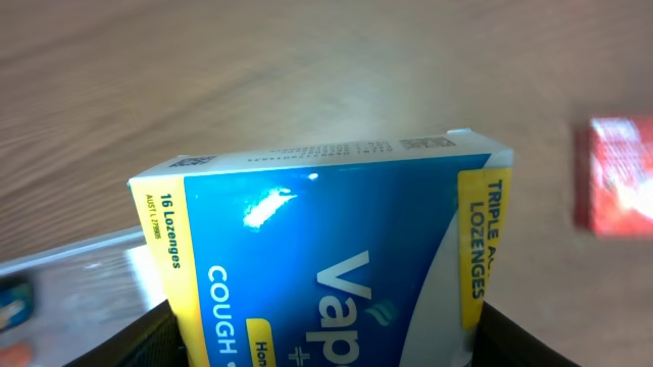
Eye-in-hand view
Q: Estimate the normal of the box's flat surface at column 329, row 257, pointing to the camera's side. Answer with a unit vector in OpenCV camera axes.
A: x=-0.05, y=0.25, z=-0.97
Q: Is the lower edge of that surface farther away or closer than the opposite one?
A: farther away
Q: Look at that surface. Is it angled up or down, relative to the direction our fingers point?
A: up
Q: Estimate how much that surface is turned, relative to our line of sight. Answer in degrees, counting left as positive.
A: 3
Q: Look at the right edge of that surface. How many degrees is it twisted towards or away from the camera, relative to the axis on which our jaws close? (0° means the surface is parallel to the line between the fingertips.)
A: towards by 3°
